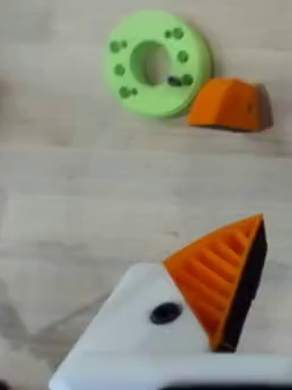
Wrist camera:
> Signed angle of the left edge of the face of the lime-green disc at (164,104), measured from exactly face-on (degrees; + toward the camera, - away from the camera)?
-30
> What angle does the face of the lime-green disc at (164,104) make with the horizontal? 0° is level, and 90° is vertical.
1 degree
